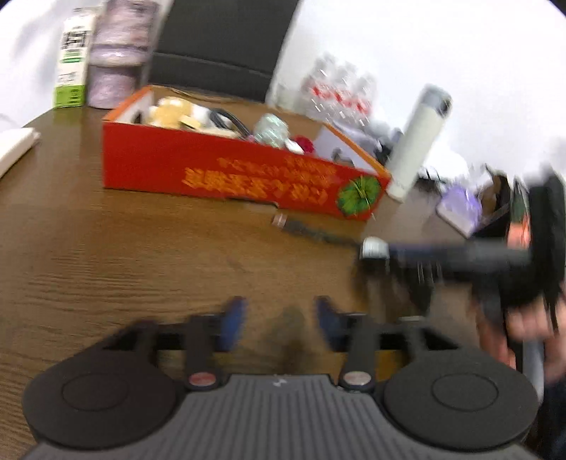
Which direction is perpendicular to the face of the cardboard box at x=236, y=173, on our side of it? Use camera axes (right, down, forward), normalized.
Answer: [0.24, 0.66, -0.71]
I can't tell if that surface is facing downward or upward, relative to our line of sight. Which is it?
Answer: Down
